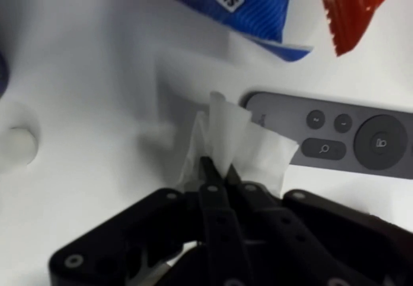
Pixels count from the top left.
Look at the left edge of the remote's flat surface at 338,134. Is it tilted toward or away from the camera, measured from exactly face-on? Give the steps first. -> Normal (right, down, forward): (0.21, 0.13, -0.97)
Result: Toward
